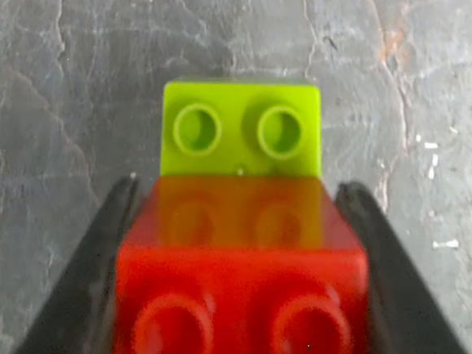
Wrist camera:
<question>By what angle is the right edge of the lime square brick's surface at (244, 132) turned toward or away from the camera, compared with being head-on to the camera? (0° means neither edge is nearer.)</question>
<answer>0°</answer>
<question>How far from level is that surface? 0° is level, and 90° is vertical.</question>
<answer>25°</answer>
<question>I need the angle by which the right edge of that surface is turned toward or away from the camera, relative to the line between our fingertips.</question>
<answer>0°</answer>
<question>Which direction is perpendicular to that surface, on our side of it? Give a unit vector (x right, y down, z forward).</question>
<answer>[-0.01, -0.07, -1.00]</answer>
